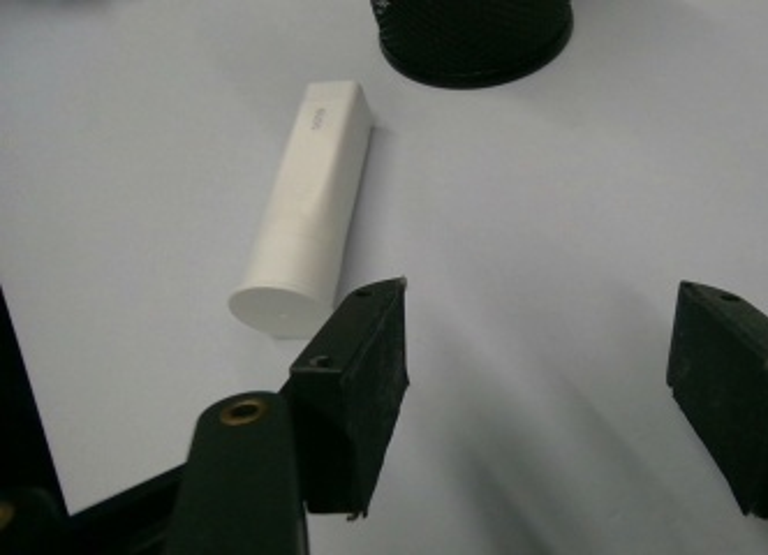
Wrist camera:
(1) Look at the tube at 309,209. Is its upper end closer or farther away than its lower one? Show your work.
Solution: Ends: upper 348,79; lower 271,337
Axis, lower to upper (right, down, forward): (0.15, -0.85, 0.51)
Result: Farther away.
